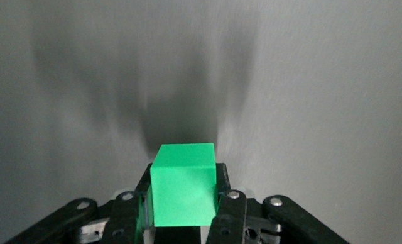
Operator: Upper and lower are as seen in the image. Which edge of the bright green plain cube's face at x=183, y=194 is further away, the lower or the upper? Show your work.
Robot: Normal (right, down, forward): (-0.02, 0.19, -0.98)
Result: Lower
